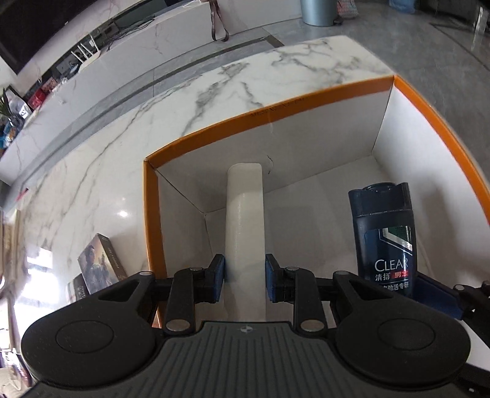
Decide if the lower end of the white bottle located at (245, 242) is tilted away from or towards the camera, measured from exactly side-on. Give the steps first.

Ends: lower (246, 321); upper (245, 163)
Axis, upper to lower (right, down, forward): [0.01, 0.89, -0.46]
Result: towards the camera

